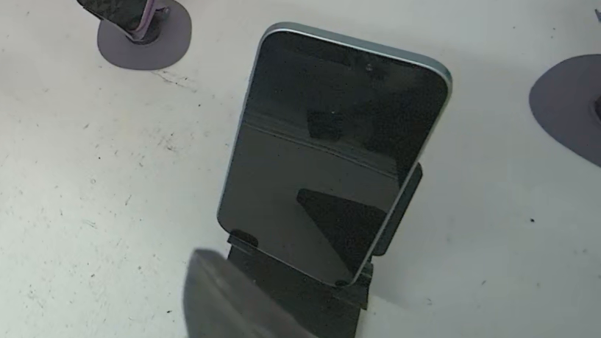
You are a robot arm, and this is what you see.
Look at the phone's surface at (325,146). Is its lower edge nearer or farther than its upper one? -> Farther.
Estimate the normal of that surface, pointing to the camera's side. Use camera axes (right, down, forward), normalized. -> [-0.20, 0.65, -0.73]
